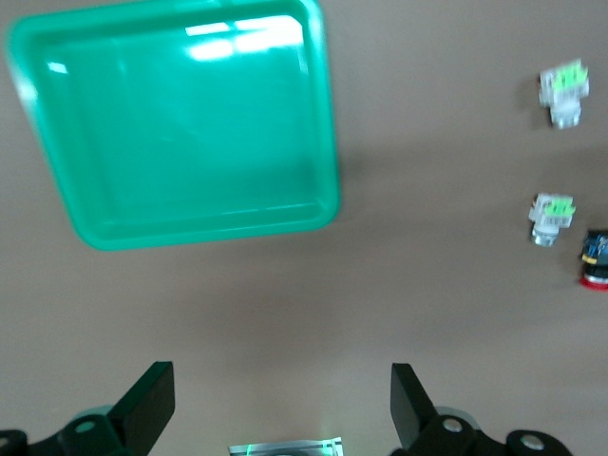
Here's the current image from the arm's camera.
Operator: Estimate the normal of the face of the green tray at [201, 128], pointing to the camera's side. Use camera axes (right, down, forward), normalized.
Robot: (-0.02, 0.36, -0.93)
